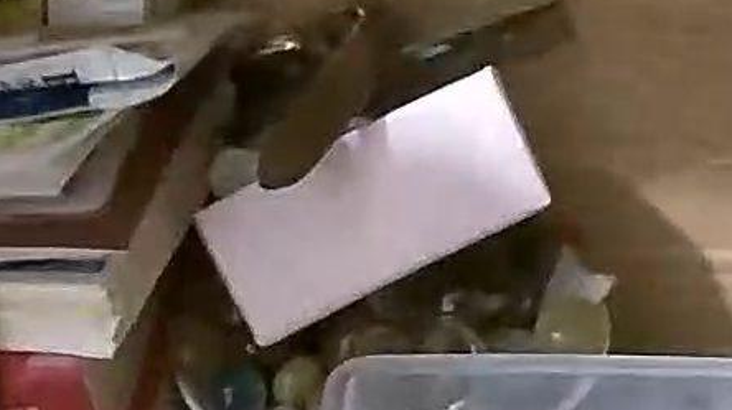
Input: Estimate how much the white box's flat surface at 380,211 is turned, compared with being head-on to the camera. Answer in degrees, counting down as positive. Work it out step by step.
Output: Normal (right, down, forward): (-0.07, 0.16, -0.98)
Result: 10
